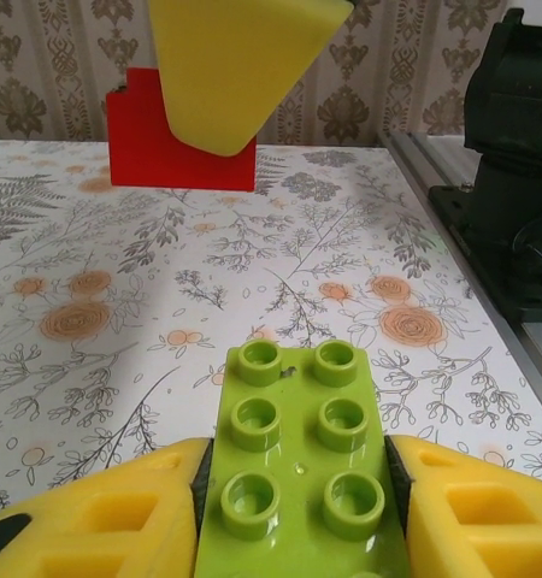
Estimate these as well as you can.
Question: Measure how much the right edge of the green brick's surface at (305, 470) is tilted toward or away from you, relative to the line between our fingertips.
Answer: 3° away.

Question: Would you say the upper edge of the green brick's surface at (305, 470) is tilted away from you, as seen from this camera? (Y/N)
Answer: Y

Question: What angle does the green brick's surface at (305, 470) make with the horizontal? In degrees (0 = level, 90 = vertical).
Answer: 1°.

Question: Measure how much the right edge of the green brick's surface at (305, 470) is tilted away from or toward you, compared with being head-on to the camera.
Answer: 4° away.

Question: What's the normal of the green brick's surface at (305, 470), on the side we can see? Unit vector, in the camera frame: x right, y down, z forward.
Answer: [0.02, -0.83, -0.56]

